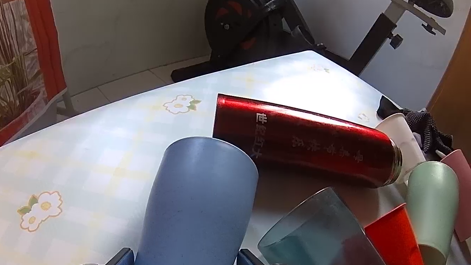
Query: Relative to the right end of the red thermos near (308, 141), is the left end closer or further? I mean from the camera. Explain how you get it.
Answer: Ends: left (213, 117); right (400, 172)
Axis, right to left (right, down, forward): (-0.97, -0.21, -0.11)
Result: Closer.
